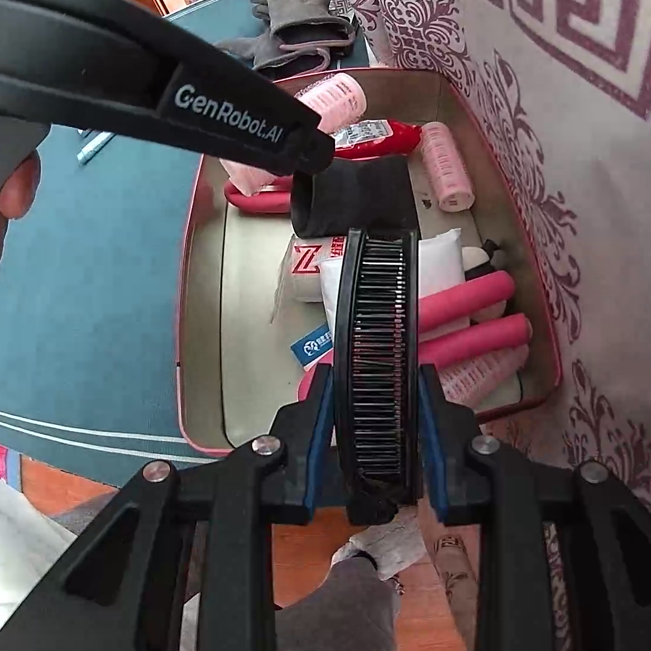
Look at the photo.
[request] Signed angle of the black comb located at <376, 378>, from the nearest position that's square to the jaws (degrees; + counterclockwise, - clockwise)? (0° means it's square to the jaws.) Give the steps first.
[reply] Ends: upper <375, 230>; lower <377, 524>
Axis, lower to upper (right, down, forward): [0.02, -0.99, 0.12]
Fingers: [0.12, -0.37, 0.92]
Result: 0
